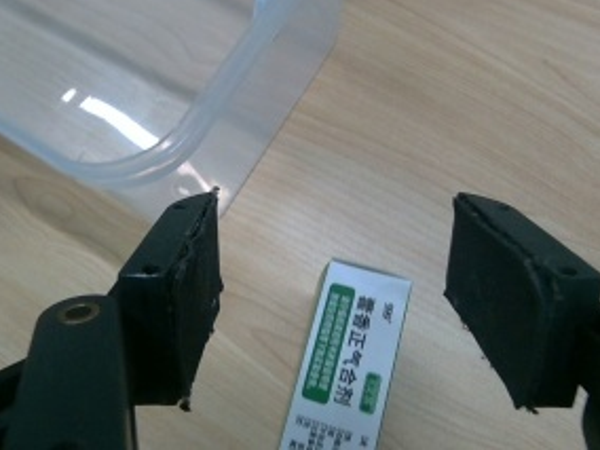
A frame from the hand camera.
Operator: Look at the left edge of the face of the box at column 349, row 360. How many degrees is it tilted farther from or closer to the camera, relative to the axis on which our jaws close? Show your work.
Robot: Normal (right, down, forward): x=-0.04, y=-0.28, z=-0.96
Line between the fingertips: x=1.00, y=0.00, z=0.02
Result: 4 deg farther from the camera
